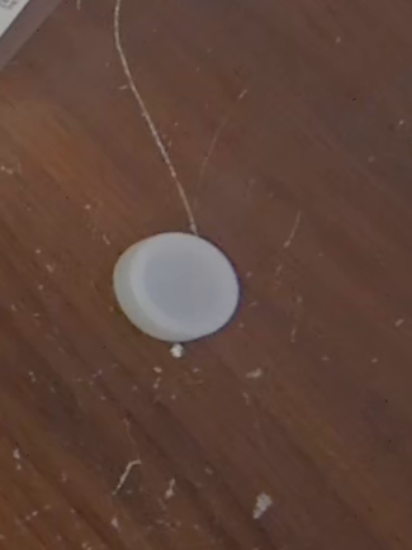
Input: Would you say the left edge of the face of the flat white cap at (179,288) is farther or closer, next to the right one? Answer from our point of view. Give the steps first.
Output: Normal (right, down, forward): (0.58, -0.17, -0.79)
Result: Closer
